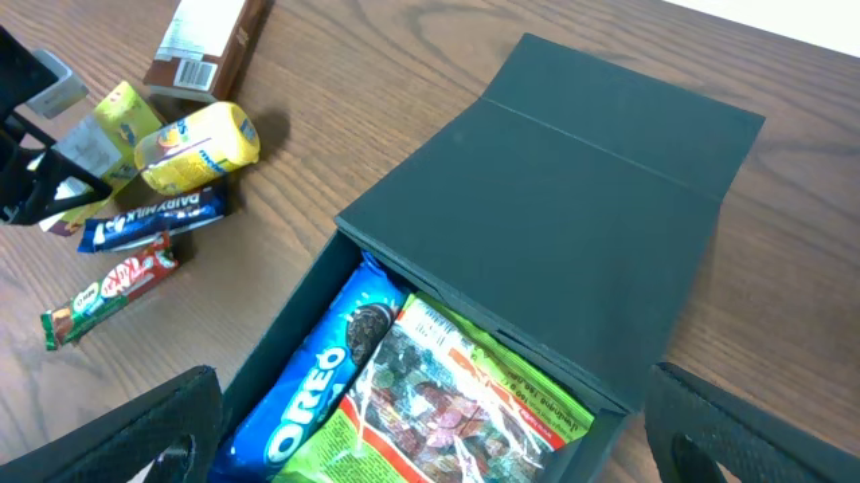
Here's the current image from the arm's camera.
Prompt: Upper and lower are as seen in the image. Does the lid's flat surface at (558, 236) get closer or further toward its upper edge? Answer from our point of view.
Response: further

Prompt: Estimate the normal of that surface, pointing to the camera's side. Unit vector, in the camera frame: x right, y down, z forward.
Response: [0.06, -0.63, -0.78]

